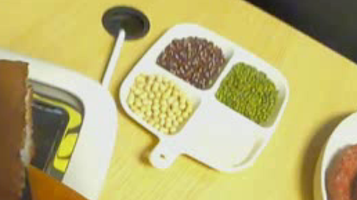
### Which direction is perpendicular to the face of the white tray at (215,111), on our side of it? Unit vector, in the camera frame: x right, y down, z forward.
(0.31, -0.53, -0.79)

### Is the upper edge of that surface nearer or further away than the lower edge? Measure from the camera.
further away

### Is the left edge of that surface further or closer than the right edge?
closer

